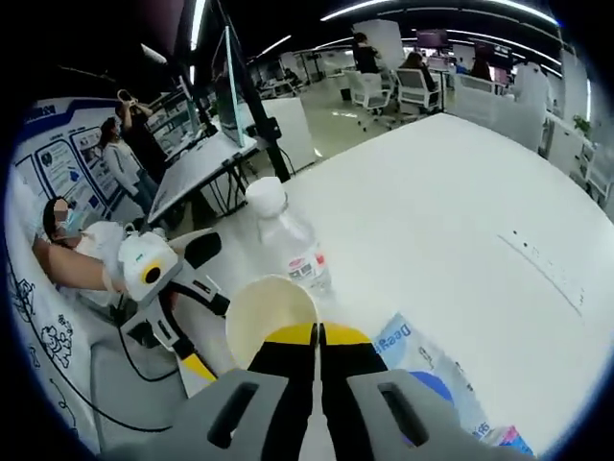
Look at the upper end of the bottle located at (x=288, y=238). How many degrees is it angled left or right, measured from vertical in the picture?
left by 32 deg
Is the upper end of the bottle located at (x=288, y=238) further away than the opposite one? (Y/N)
N
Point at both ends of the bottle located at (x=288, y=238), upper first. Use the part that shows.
(x=255, y=181) and (x=324, y=294)
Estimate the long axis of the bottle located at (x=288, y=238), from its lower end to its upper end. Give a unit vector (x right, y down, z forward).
(-0.40, -0.75, -0.53)
